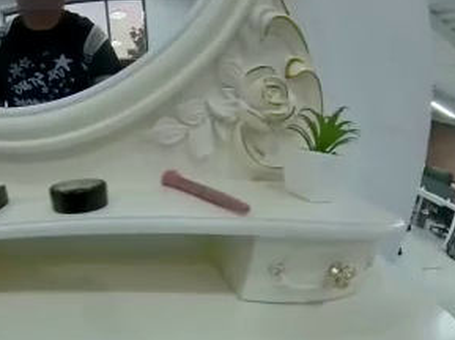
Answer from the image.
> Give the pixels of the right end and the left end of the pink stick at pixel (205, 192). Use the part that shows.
(249, 212) and (162, 175)
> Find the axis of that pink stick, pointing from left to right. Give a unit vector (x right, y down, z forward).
(0.69, 0.20, -0.70)
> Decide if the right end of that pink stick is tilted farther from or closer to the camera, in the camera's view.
Closer
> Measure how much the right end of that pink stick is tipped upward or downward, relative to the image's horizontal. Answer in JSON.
{"direction": "down", "degrees": 23}
